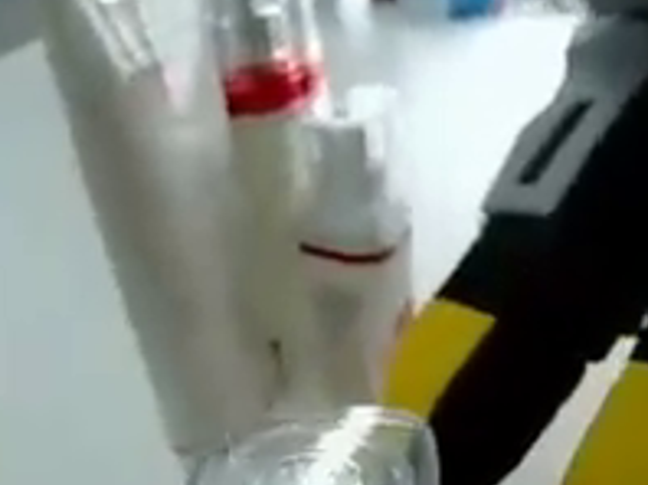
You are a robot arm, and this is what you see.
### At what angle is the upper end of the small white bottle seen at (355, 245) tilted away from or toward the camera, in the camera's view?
Toward by 24 degrees

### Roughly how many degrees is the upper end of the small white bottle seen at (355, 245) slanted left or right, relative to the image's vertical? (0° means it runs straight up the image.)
Left by 2 degrees

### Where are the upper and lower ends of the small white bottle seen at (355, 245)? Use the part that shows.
(348, 87) and (360, 404)

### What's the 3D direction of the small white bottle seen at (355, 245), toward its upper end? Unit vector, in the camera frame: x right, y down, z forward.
x=-0.05, y=-0.93, z=-0.37

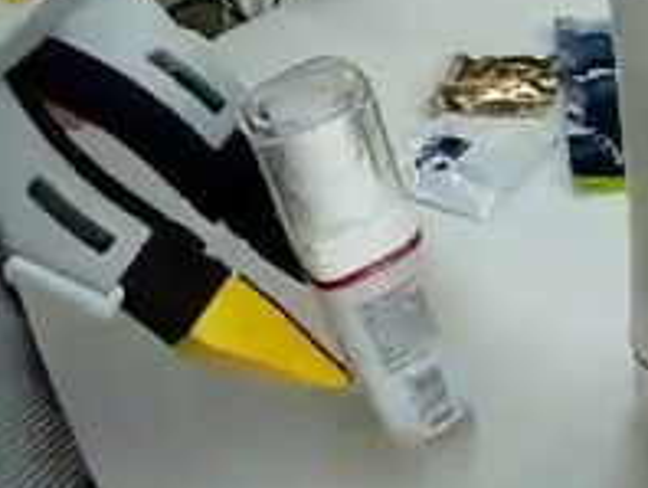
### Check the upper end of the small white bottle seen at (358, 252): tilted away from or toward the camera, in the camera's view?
Toward

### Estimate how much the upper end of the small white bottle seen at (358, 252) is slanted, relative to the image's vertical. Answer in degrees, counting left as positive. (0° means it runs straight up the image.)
20

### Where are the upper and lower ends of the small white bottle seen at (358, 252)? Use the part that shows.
(294, 65) and (427, 437)

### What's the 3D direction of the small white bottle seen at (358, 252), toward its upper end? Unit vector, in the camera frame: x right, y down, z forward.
x=-0.31, y=-0.79, z=-0.53

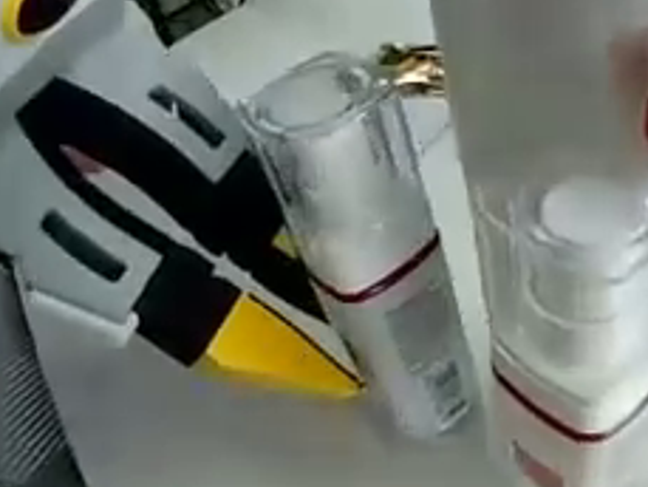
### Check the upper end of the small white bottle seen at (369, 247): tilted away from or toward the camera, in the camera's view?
Toward

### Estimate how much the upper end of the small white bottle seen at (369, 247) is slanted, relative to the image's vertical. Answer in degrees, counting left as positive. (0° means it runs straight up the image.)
20

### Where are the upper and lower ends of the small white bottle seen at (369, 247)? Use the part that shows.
(306, 60) and (439, 433)

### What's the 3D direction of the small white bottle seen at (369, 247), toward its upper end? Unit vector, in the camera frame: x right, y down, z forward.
x=-0.32, y=-0.75, z=-0.58

